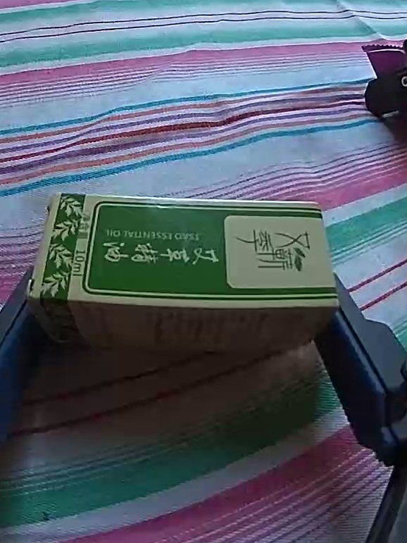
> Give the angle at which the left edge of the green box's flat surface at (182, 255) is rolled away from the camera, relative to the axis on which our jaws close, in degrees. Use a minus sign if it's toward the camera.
-2
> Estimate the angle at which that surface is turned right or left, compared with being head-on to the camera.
right by 3 degrees
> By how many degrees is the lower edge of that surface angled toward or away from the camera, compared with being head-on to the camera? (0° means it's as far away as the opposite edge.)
toward the camera by 31 degrees
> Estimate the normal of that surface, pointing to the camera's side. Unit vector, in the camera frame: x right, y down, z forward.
[0.09, -0.48, -0.87]
